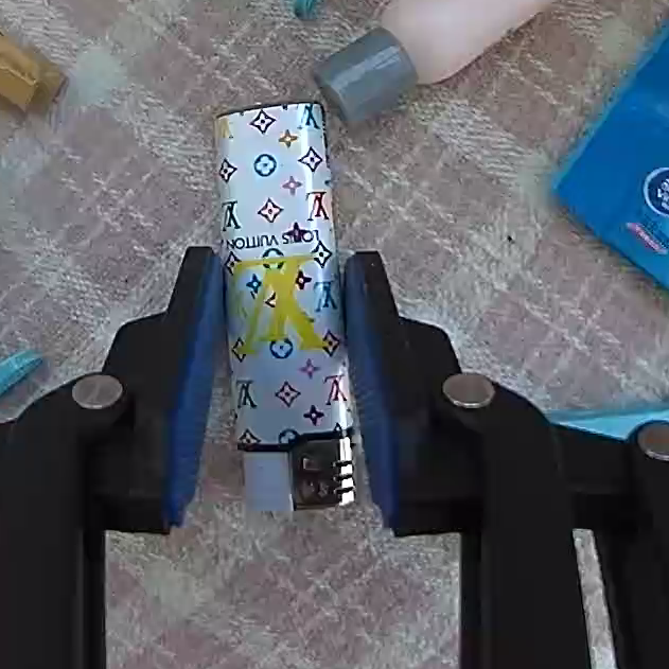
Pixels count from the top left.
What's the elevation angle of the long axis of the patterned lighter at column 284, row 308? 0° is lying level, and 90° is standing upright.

2 deg.

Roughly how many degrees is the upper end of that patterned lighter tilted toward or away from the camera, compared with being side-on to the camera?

0 deg.

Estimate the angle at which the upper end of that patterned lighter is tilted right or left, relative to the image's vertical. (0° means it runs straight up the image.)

6 deg left.

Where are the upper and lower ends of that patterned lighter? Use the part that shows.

column 263, row 104 and column 305, row 509

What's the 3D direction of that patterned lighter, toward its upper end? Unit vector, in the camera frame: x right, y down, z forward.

(-0.11, -0.99, -0.05)

